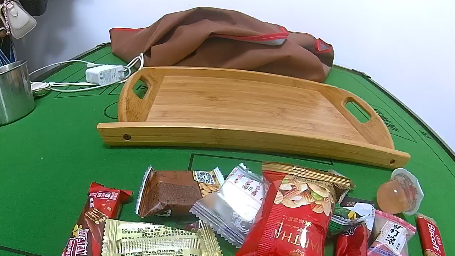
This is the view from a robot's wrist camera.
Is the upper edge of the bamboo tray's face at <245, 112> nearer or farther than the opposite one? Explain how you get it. Normal (right, down, forward): [0.10, -0.90, -0.43]
Result: farther
